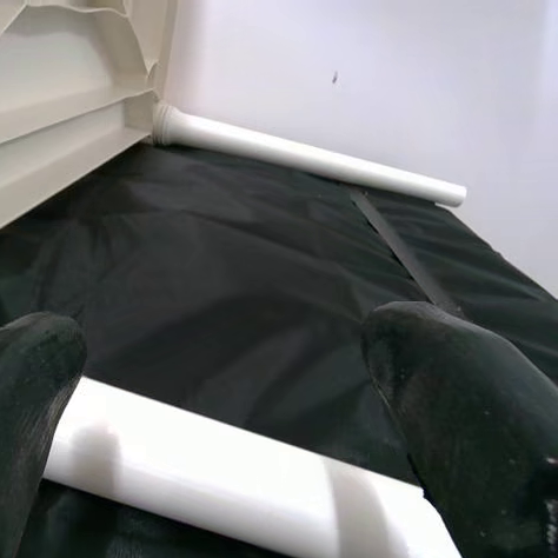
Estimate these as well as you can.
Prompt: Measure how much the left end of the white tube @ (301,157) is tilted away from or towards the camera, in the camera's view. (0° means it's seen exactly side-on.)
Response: 6° towards the camera

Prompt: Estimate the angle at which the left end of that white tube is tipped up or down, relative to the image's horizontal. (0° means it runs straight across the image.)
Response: 14° up

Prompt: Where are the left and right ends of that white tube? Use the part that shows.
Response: (152,121) and (465,197)

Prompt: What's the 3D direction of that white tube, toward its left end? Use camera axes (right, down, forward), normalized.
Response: x=-0.96, y=-0.26, z=-0.12

